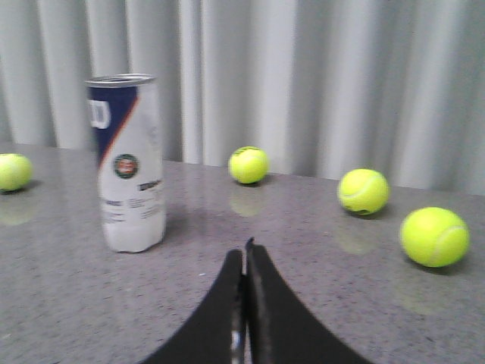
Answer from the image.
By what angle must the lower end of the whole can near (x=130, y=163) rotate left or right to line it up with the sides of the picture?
turn it left by 5 degrees
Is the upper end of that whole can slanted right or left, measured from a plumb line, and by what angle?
right by 2 degrees
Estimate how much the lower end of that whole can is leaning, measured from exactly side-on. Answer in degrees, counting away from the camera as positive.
21
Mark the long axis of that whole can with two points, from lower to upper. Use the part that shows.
(x=137, y=251) and (x=122, y=73)
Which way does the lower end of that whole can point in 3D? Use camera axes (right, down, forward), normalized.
x=-0.03, y=0.92, z=0.39
